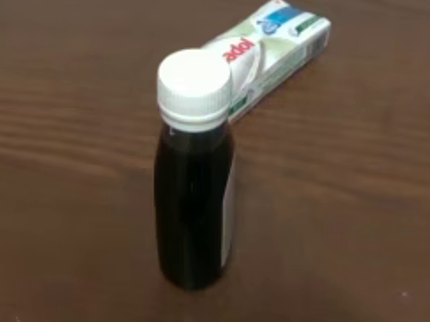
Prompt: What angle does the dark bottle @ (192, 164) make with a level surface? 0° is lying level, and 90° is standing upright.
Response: 81°.

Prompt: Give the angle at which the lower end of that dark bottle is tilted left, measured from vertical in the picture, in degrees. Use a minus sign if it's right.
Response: 0

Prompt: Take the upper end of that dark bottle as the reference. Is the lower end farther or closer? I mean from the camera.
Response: Farther.

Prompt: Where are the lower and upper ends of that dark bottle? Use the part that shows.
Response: (193, 289) and (192, 50)

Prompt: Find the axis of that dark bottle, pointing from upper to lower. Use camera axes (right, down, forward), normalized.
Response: x=-0.01, y=0.81, z=0.58

